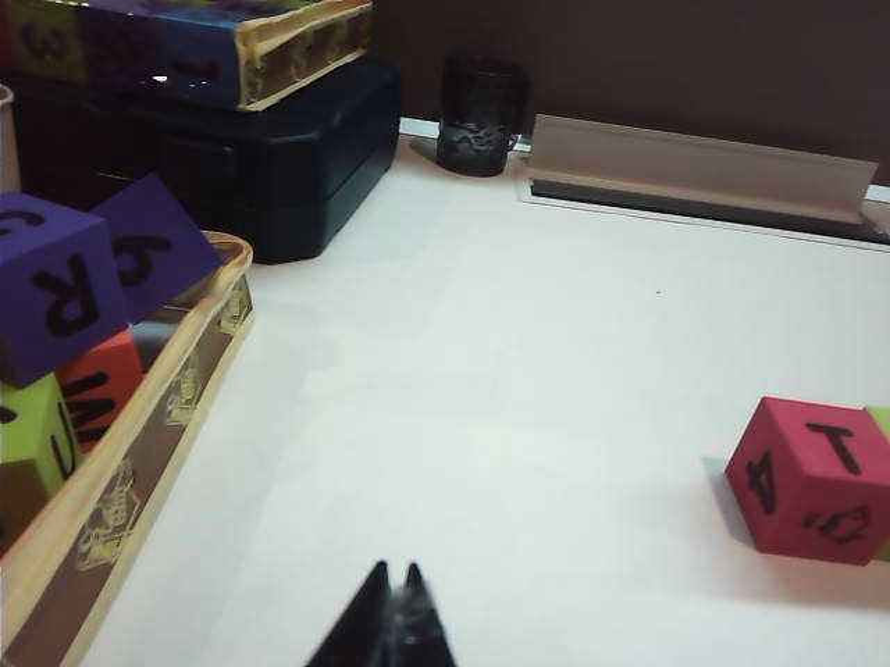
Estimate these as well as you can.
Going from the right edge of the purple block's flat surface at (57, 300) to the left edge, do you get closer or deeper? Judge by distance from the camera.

closer

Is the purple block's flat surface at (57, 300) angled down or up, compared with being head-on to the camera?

down

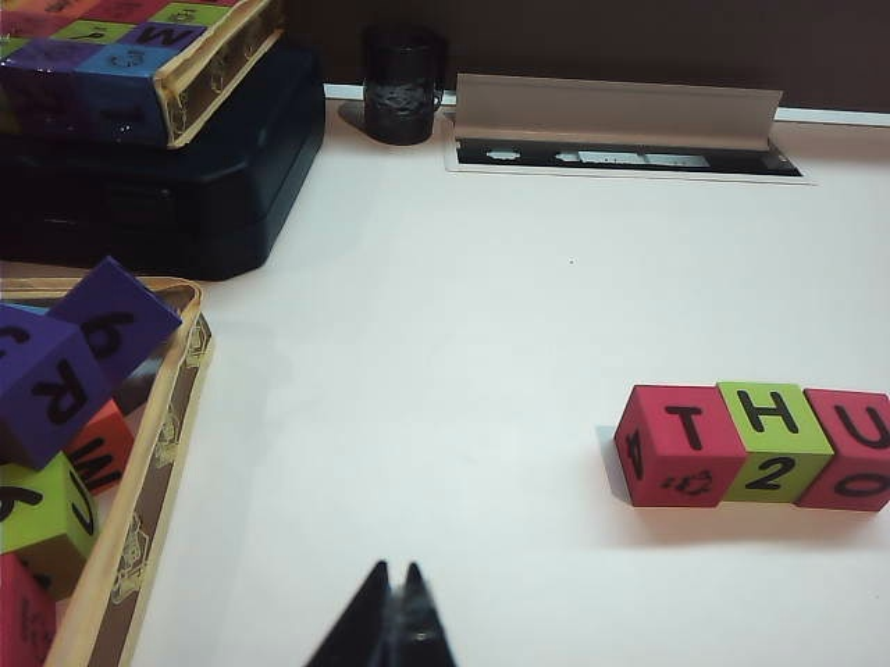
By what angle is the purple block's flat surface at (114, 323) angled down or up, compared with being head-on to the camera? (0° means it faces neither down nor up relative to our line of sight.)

down by 7°

